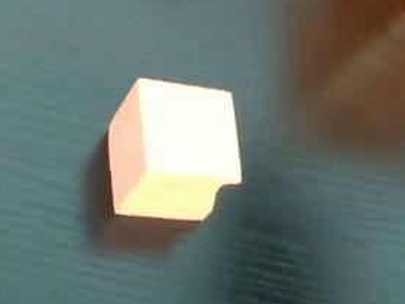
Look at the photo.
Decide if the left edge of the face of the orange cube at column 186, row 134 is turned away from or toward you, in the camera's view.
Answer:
toward me
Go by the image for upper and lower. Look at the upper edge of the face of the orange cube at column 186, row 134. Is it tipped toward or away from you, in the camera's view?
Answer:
away from me
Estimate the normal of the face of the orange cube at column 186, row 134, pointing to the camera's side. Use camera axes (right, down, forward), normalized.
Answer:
(0.39, -0.47, -0.79)
